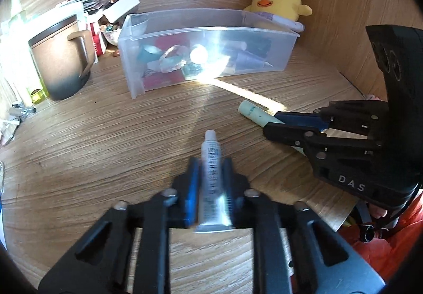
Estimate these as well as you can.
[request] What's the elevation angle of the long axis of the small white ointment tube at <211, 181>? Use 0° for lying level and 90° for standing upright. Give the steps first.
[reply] Ends: lower <212, 232>; upper <210, 130>
Axis, upper to lower (right, down, forward): x=0.01, y=0.79, z=-0.61
Up: x=0.07, y=-0.55, z=-0.83
Result: 5°
